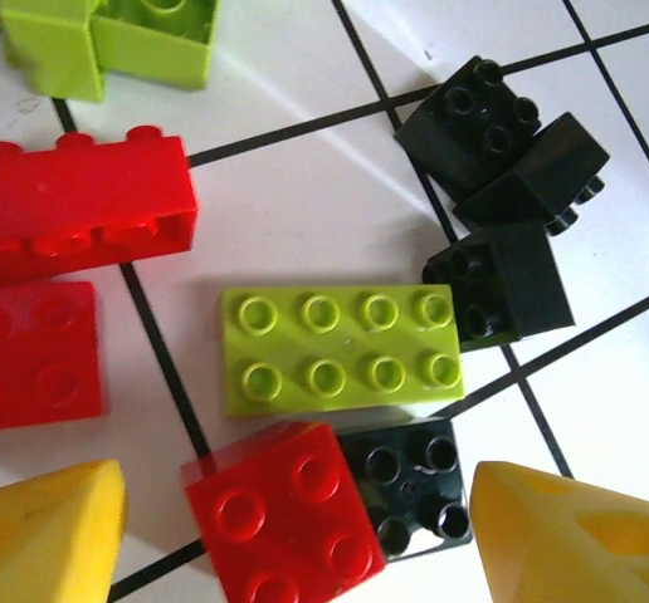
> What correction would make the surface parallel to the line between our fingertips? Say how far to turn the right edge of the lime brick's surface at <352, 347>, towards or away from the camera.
turn it 13° towards the camera
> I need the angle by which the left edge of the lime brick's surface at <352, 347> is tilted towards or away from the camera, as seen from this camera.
20° towards
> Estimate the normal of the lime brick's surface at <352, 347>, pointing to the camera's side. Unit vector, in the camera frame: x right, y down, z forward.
x=0.29, y=-0.21, z=-0.94
